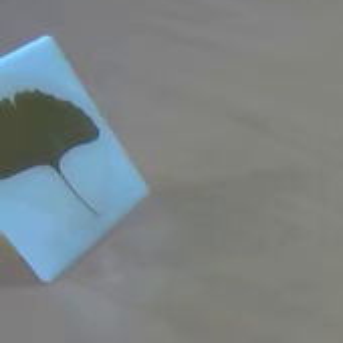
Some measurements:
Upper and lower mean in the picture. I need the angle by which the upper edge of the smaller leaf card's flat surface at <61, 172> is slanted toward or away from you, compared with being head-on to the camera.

Toward by 8 degrees.

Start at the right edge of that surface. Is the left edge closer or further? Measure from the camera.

Closer.

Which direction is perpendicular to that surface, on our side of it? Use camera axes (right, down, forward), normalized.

x=0.74, y=0.11, z=-0.66

